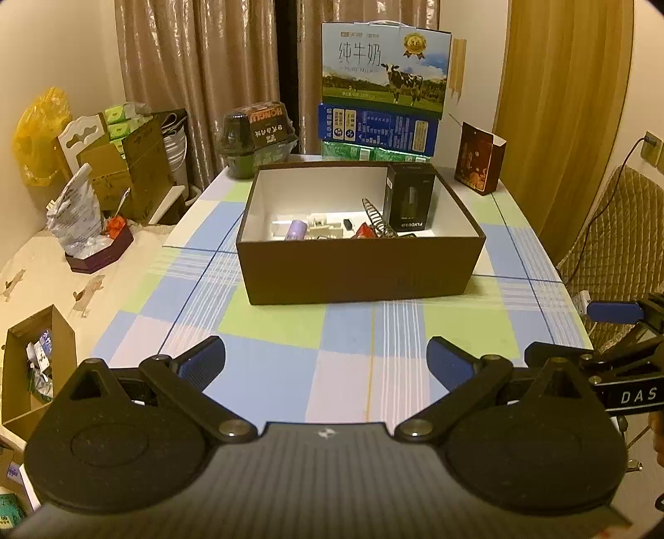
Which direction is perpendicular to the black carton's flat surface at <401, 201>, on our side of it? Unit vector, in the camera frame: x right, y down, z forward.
(0.10, 0.66, -0.74)
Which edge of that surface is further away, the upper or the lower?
Lower.
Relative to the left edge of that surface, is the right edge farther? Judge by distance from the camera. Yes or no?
Yes.
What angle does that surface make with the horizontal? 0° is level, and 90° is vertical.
88 degrees.
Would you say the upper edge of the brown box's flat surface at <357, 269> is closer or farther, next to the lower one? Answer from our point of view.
Closer.
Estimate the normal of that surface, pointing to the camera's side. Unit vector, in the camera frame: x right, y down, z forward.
(0.06, 0.67, -0.74)
